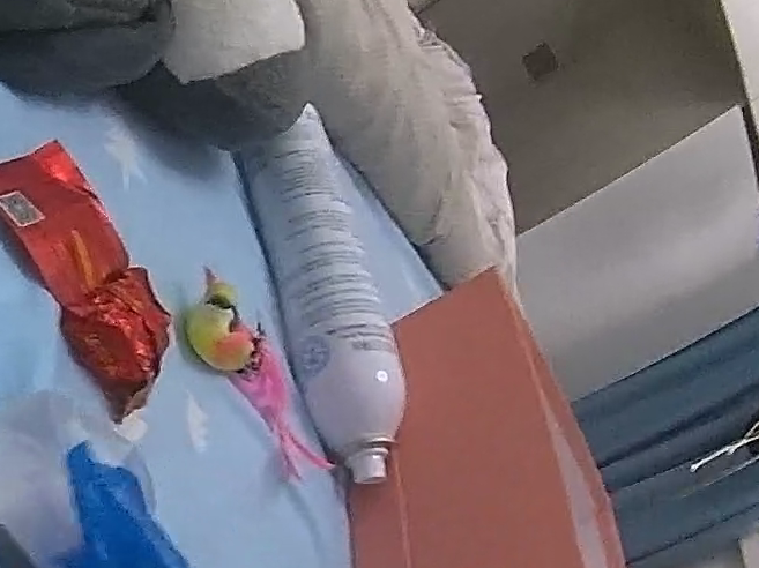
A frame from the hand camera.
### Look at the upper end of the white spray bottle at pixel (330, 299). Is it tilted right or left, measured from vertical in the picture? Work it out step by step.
Ends: upper (274, 118); lower (372, 483)
Result: left

